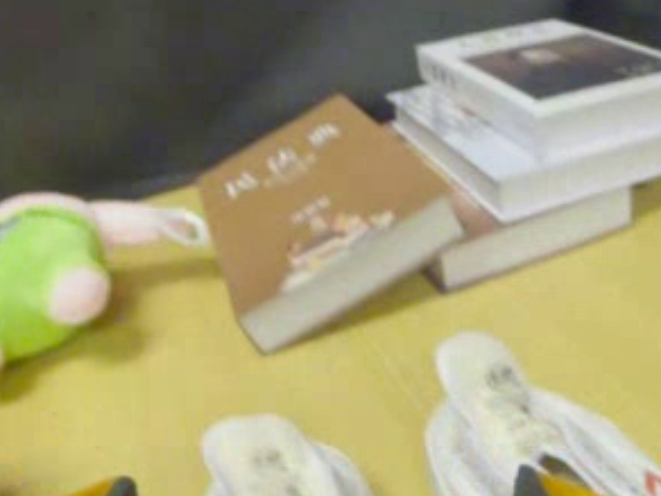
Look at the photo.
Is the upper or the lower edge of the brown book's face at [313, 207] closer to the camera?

the lower edge

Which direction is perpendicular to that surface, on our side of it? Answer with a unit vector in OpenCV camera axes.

x=-0.46, y=-0.73, z=-0.51

